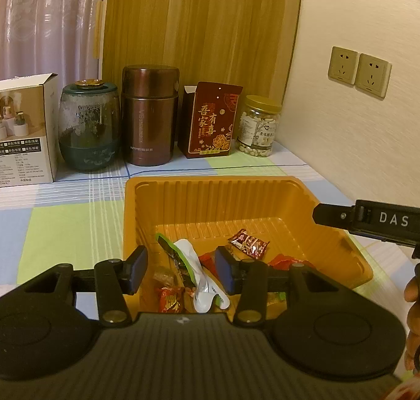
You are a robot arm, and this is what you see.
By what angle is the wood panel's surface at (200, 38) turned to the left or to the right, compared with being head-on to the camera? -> right by 25 deg
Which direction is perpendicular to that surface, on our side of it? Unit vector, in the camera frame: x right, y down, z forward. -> x=0.43, y=0.58, z=-0.69
